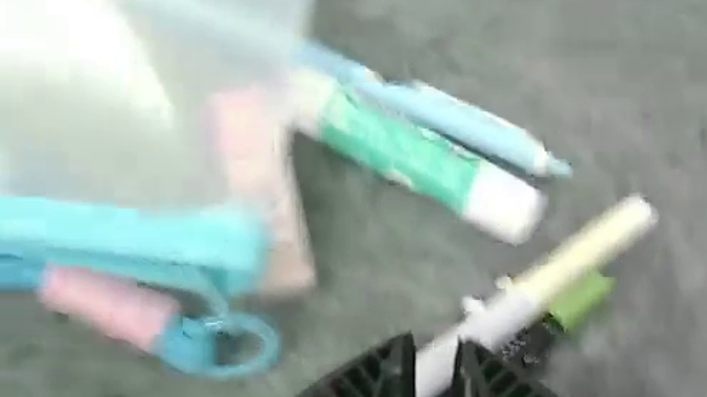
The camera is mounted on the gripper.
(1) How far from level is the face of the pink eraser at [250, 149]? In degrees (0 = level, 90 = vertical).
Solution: 1°.
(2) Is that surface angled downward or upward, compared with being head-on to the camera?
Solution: Up.
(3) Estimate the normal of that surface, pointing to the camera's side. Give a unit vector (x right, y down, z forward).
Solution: [0.16, -0.34, -0.93]
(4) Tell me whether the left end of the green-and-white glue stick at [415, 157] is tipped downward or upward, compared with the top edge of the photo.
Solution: Up.
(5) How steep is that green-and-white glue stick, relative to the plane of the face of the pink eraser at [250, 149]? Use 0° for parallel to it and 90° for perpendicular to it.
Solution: 0°.
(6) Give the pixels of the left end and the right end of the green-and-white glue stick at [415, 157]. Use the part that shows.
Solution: [285, 86] and [536, 224]
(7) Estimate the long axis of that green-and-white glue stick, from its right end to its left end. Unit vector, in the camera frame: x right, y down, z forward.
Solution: [-0.88, -0.47, 0.03]
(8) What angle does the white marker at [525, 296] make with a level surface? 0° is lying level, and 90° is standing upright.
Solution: 0°.
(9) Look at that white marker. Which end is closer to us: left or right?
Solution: Left.
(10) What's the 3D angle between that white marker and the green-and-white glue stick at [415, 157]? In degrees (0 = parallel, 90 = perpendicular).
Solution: 60°.
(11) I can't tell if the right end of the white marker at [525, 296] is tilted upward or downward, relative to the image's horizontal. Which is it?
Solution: Up.
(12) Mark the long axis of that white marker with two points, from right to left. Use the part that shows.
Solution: [650, 205] and [402, 385]
